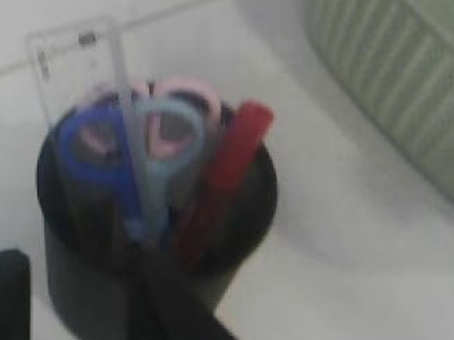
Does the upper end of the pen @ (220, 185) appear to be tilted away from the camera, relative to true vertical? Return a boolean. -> True
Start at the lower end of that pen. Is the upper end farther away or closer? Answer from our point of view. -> Closer.
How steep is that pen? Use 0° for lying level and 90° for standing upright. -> 51°.
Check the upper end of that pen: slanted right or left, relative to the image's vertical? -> Right.
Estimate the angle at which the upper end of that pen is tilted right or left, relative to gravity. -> Right by 5°.
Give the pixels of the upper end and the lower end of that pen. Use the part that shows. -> (260, 103) and (179, 267)
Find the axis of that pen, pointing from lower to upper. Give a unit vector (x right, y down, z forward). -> x=0.42, y=-0.85, z=-0.31
